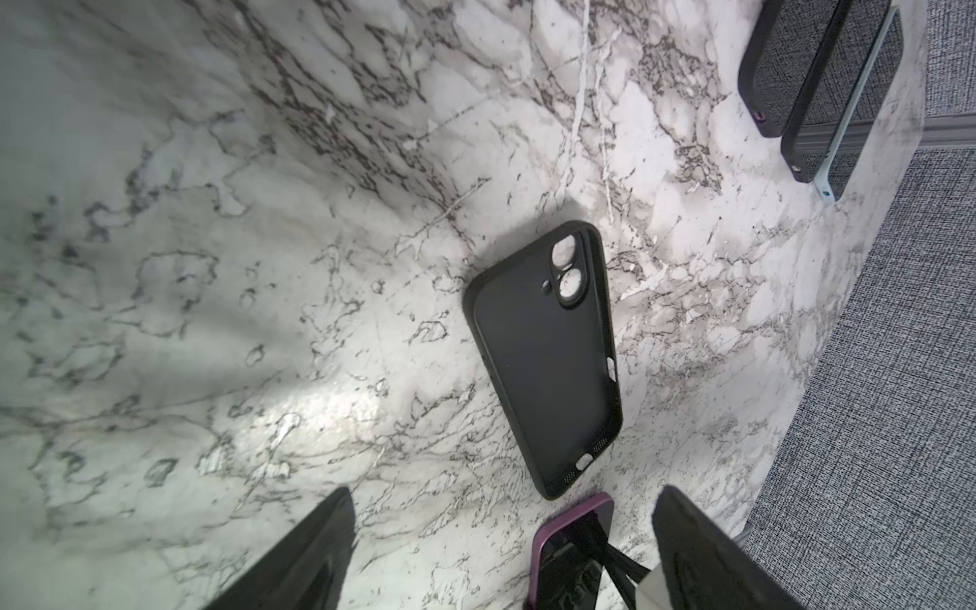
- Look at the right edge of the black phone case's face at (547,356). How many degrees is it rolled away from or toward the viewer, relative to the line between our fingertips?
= Away by 34°.
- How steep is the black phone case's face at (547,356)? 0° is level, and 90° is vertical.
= 0°.
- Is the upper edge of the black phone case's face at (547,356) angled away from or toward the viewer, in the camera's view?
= Toward.
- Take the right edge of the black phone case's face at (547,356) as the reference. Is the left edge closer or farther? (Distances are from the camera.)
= Closer.
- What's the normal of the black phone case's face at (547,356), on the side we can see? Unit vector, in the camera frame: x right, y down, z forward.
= x=0.53, y=0.28, z=-0.80
